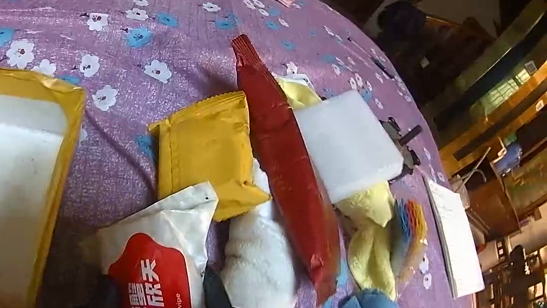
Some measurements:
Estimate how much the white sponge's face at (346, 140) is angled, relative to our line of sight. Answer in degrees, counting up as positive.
34

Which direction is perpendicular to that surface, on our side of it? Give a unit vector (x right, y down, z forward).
(-0.05, -0.50, -0.86)

